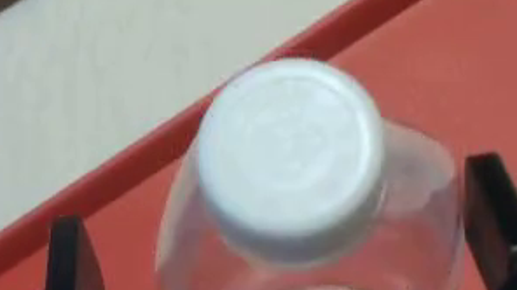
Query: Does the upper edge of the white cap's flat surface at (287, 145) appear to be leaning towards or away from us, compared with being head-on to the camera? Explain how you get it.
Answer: Normal (right, down, forward): x=-0.08, y=-0.34, z=-0.94
Result: Away.
